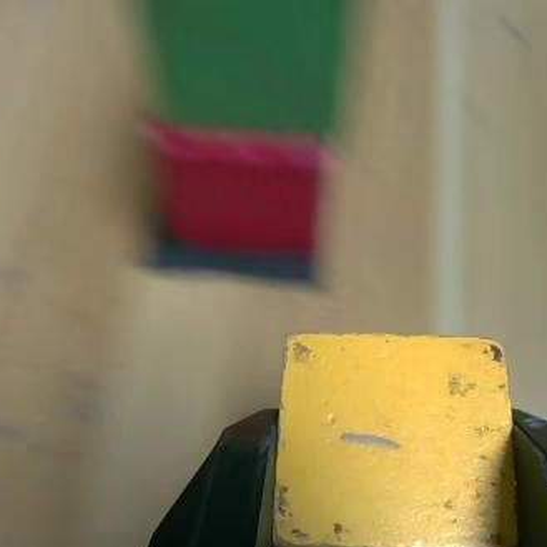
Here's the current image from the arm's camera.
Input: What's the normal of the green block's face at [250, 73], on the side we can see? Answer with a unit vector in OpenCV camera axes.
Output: x=-0.05, y=0.83, z=-0.56
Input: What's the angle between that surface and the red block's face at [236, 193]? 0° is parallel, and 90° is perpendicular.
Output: 2°
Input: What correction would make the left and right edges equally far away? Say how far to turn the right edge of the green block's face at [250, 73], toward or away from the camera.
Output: turn it 6° away from the camera
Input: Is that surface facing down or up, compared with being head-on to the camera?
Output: down
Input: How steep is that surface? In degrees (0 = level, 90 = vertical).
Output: 89°
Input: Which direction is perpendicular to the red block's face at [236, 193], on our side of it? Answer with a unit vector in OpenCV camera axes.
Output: x=-0.08, y=0.82, z=-0.57
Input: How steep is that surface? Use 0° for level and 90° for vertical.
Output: 88°
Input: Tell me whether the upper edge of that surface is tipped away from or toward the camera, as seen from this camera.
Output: toward
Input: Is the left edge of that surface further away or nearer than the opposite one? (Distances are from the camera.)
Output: further away
